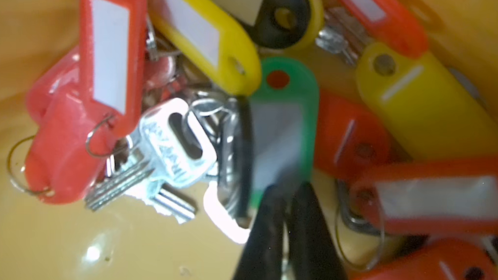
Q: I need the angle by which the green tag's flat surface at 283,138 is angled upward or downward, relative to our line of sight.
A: 17° downward
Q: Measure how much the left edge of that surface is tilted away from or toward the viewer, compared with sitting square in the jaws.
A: 12° toward the viewer
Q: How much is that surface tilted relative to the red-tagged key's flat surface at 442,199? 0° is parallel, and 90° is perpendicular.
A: 36°
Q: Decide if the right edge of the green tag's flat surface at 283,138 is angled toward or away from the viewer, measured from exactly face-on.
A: Away from the viewer
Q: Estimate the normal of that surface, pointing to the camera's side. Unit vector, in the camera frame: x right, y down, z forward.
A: x=0.10, y=0.29, z=-0.95
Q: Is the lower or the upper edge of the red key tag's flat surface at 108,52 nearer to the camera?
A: The upper edge
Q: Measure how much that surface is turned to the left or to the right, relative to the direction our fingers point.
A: 8° to the left
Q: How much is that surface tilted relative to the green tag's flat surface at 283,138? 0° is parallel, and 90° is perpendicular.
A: 30°
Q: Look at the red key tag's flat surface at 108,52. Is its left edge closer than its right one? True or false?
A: False
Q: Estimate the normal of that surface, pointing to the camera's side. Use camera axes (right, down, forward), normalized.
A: x=-0.24, y=0.62, z=-0.74
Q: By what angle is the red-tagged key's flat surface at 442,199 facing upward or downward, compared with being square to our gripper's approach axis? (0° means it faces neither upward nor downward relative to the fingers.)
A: 14° upward
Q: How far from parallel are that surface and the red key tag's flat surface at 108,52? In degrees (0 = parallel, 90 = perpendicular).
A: 13°
